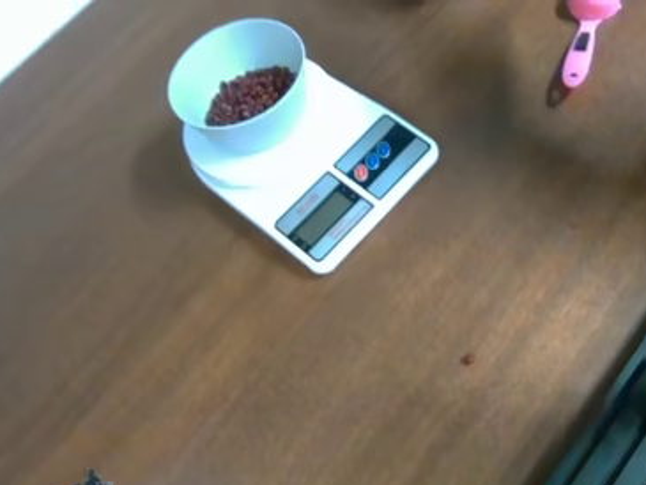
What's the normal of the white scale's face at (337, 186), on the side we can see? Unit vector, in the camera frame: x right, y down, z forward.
x=-0.20, y=-0.45, z=-0.87
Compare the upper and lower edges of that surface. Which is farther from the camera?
upper
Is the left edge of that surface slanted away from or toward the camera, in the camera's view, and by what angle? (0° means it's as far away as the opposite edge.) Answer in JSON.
{"direction": "away", "degrees": 12}
